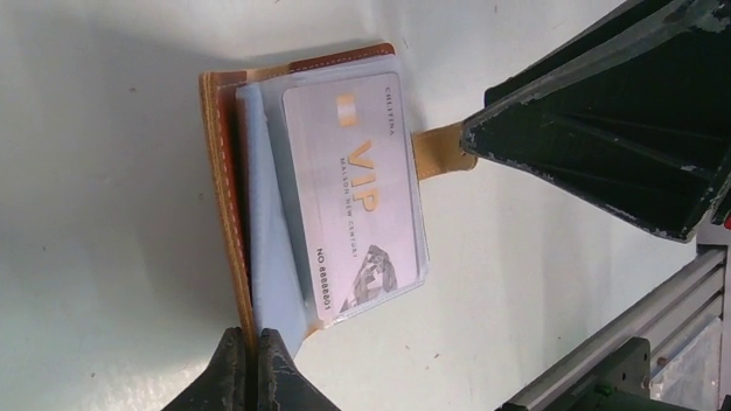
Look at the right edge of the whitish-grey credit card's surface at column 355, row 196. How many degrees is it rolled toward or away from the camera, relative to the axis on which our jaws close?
Away from the camera by 35 degrees
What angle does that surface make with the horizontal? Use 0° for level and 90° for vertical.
1 degree
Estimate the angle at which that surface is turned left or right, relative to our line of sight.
Right by 45 degrees
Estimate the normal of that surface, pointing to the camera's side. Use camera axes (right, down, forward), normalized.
x=0.72, y=-0.04, z=-0.69
